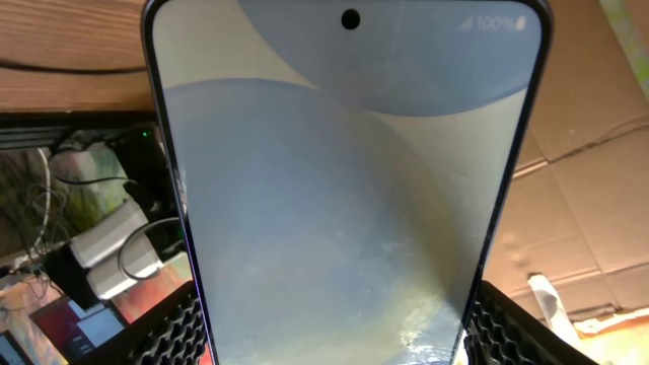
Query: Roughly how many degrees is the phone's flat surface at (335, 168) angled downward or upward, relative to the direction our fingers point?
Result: 1 deg down
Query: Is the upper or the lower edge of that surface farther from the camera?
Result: lower
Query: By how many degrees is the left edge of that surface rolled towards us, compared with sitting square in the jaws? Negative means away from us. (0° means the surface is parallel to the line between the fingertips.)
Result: -1
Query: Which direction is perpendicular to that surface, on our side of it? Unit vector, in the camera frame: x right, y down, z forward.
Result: x=-0.02, y=0.45, z=-0.89
